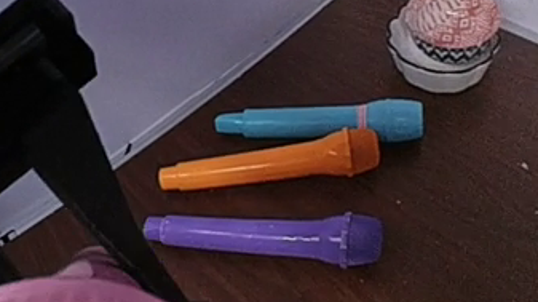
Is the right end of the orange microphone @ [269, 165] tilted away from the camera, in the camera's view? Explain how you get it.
Ends: right [378, 147]; left [158, 179]
Axis, left to right (right, down, forward): x=0.98, y=-0.13, z=-0.14
Result: No.

